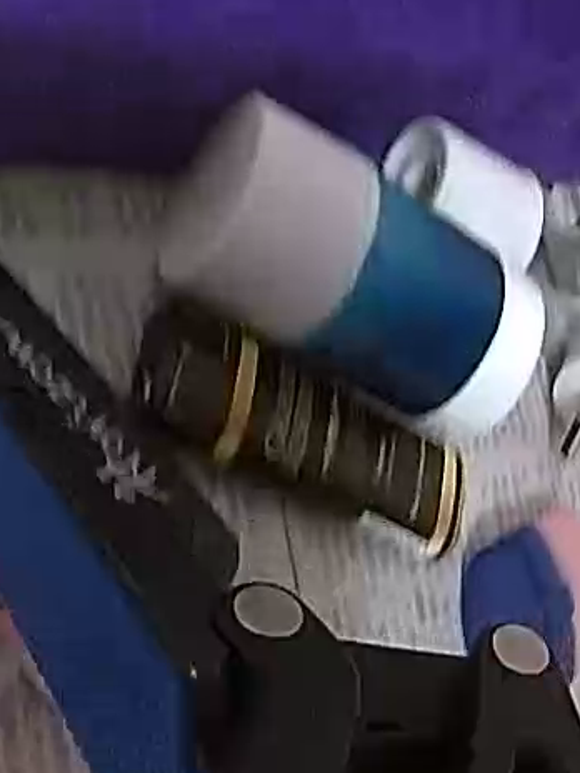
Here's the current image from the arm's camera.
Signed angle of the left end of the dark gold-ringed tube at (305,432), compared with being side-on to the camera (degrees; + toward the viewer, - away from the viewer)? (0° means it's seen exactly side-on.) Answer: 32
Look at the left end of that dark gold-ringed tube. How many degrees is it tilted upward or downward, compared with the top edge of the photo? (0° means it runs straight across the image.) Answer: up by 29°
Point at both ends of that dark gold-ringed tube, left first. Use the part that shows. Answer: (137,340) and (468,524)
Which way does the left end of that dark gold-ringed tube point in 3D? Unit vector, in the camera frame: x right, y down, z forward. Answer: x=-0.77, y=-0.42, z=-0.48
